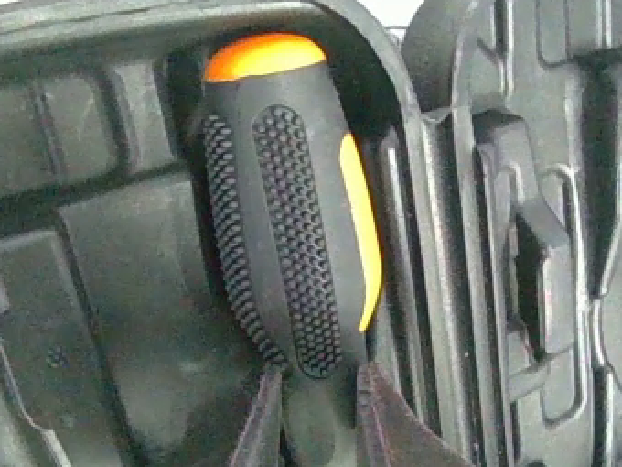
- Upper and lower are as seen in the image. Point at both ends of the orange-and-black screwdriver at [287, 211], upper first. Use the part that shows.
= [254, 36] and [319, 378]
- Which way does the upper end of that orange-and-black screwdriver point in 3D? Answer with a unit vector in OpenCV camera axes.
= x=-0.17, y=-0.96, z=-0.24
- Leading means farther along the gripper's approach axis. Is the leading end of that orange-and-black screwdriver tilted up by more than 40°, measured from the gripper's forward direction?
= Yes.
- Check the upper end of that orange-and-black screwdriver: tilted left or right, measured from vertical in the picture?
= Left.
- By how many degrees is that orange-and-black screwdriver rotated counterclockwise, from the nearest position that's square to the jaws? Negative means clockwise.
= 11
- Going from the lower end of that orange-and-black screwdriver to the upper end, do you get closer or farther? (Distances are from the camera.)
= Closer.
